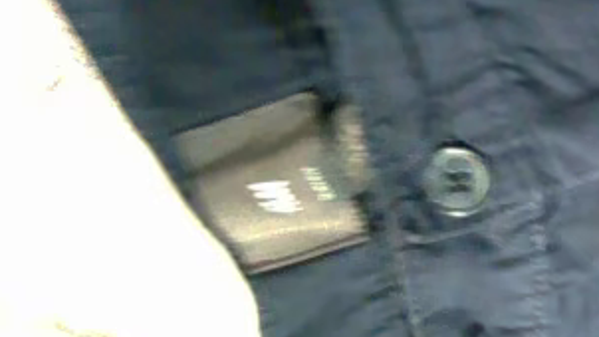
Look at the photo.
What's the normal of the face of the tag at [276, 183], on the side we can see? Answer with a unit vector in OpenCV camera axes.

(0.09, 0.26, -0.96)

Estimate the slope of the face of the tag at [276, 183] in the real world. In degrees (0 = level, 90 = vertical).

4 degrees

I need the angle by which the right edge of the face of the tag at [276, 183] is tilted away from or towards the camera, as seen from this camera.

4 degrees away

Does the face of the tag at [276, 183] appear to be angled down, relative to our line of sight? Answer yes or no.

Yes

